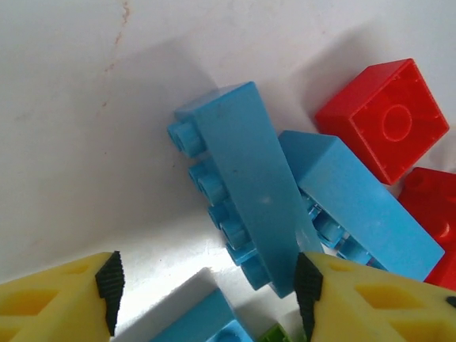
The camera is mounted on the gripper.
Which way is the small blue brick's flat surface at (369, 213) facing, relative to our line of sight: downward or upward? down
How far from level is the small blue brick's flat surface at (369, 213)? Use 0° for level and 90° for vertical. 1°
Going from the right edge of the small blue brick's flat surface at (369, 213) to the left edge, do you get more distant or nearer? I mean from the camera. nearer
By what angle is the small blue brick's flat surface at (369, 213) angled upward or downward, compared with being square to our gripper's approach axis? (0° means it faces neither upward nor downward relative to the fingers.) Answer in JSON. {"direction": "up", "degrees": 17}
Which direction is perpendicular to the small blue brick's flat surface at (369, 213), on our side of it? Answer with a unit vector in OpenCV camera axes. [0.32, 0.20, -0.93]
